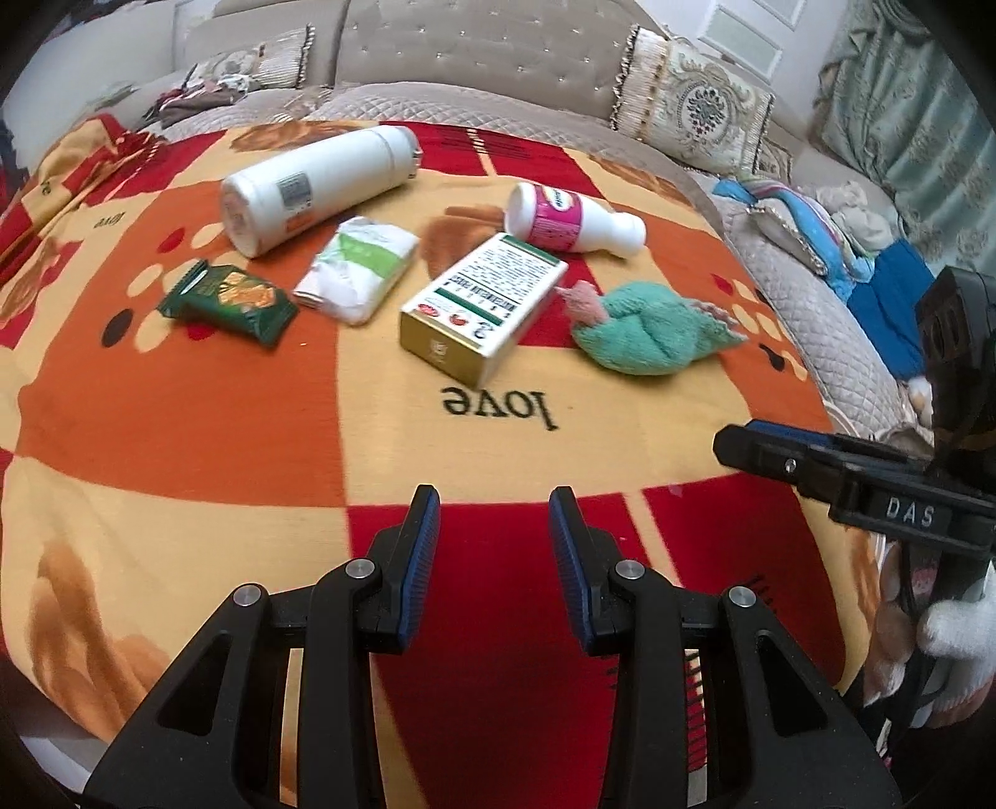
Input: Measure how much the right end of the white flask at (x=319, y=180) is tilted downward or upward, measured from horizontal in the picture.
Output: up by 24 degrees
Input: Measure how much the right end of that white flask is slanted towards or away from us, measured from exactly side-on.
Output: away by 36 degrees
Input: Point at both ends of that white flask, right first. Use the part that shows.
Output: (x=419, y=144) and (x=225, y=229)
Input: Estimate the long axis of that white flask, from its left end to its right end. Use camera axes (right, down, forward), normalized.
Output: [0.50, -0.65, 0.57]
